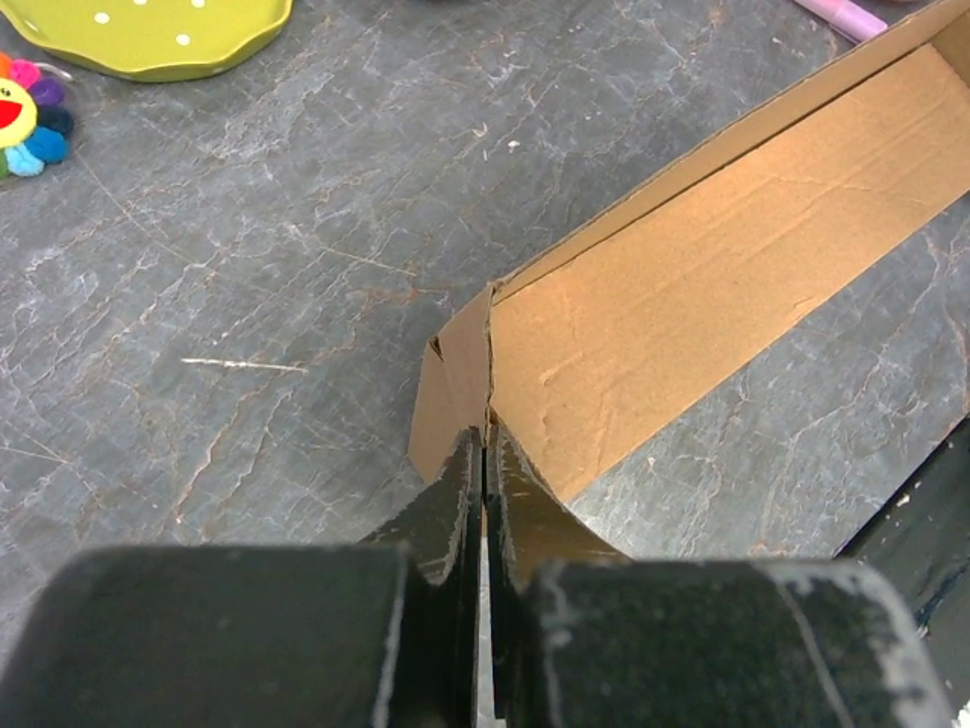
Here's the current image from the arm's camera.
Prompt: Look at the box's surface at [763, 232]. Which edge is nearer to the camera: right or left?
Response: left

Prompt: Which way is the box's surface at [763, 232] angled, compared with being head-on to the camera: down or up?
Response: up

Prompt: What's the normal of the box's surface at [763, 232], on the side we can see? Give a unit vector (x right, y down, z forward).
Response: (0.14, -0.28, -0.95)

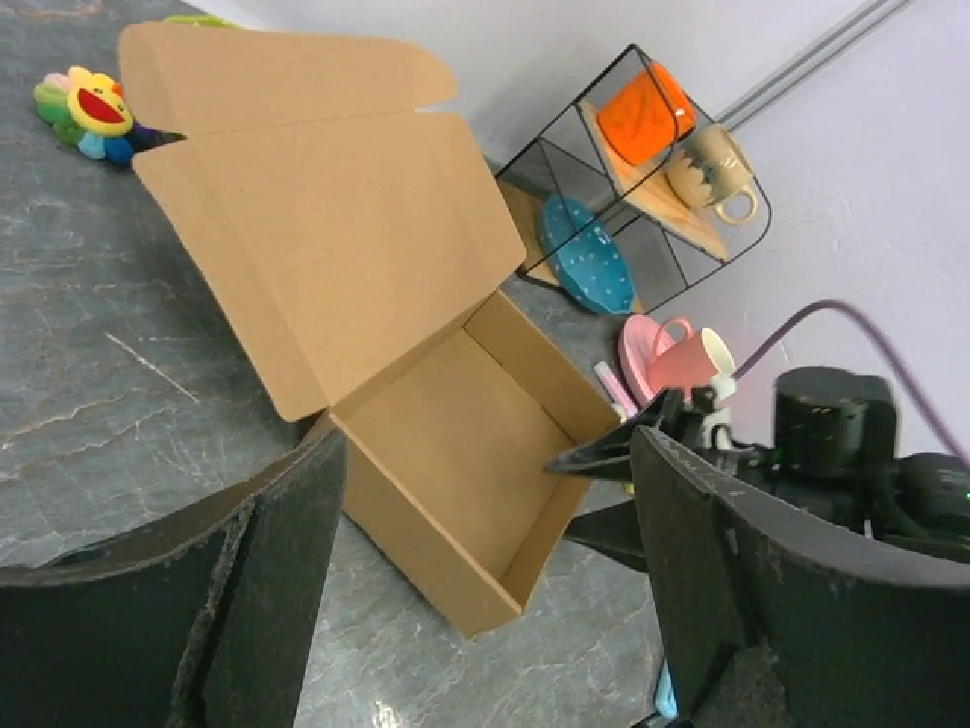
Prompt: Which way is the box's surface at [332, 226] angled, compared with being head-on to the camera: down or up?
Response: up

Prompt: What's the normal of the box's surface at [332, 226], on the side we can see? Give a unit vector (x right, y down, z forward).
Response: (0.78, -0.18, -0.60)

